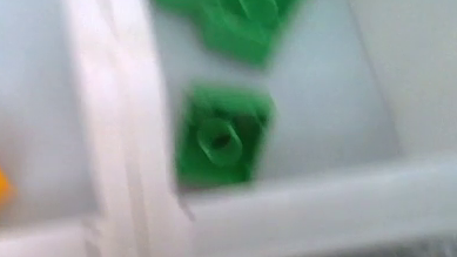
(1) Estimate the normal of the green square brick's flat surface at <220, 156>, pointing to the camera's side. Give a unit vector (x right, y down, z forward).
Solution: [0.01, 0.01, -1.00]
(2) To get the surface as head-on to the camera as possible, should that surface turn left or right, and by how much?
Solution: 0°
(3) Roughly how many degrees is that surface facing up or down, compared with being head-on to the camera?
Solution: 4° down
